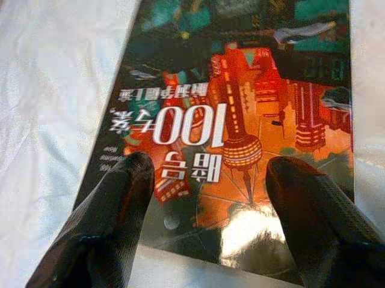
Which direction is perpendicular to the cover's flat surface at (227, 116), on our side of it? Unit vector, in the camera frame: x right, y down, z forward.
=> (-0.40, -0.35, -0.85)
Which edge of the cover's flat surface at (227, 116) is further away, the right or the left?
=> The left edge
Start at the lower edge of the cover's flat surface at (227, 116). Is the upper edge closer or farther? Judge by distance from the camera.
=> Farther
